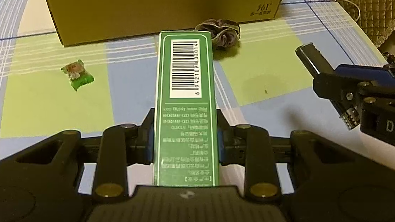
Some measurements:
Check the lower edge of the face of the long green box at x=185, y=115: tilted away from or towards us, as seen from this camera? Towards.
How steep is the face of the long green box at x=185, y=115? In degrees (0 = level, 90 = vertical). 8°.
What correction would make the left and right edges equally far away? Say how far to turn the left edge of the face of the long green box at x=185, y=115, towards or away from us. 0°.
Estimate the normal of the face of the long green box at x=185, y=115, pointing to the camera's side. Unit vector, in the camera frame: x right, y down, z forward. [0.03, -0.38, -0.93]
